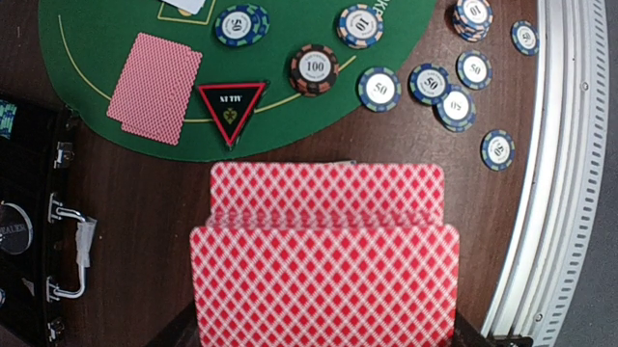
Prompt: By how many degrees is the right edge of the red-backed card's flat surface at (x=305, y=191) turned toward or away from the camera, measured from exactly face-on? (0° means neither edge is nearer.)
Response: 5 degrees toward

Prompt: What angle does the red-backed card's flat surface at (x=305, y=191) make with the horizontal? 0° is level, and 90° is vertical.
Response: 10 degrees

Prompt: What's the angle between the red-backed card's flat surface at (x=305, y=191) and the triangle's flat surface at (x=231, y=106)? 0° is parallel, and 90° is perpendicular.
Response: 10 degrees

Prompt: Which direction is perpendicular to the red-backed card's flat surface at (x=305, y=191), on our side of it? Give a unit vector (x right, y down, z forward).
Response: (-0.08, -0.09, -0.99)

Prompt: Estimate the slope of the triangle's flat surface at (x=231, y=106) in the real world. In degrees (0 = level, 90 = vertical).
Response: 0 degrees

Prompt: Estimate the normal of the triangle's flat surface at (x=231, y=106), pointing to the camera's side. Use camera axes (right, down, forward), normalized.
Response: (0.00, 0.06, -1.00)

